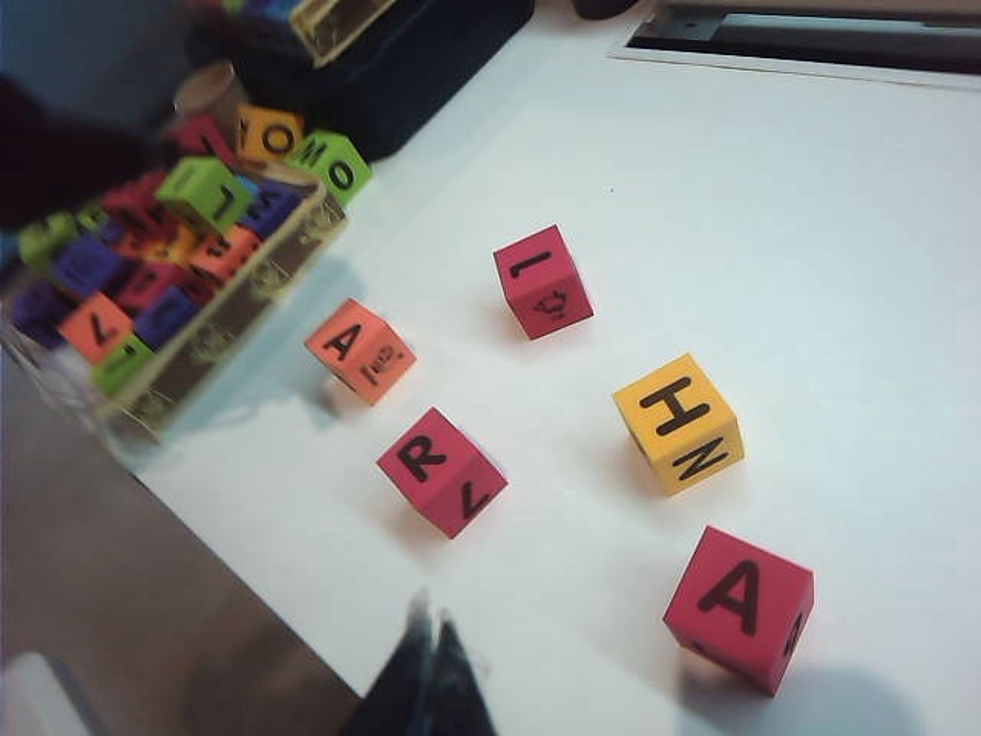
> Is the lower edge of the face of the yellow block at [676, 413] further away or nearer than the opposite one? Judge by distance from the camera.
Nearer
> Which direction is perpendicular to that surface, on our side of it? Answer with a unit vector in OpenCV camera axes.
(-0.37, -0.52, -0.77)
